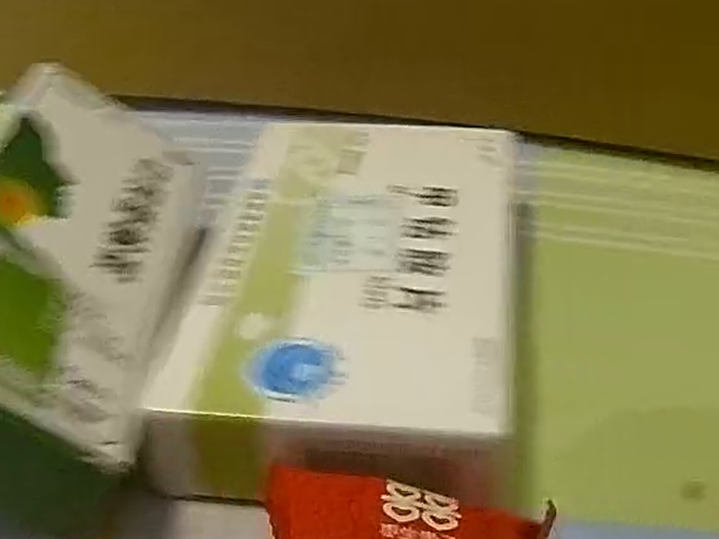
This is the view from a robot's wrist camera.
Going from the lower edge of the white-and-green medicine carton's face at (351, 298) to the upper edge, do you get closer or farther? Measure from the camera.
Farther.
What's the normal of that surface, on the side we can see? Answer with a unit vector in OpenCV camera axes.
[-0.04, -0.80, -0.59]
